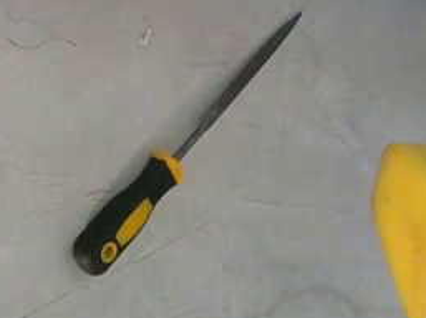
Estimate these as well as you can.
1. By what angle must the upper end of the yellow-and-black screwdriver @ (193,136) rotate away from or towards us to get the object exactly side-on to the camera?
turn it towards us by 31°
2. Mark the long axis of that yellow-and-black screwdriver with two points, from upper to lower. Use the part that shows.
(299,11) and (81,268)
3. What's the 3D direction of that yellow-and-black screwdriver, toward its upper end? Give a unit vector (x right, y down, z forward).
x=0.56, y=-0.67, z=0.48
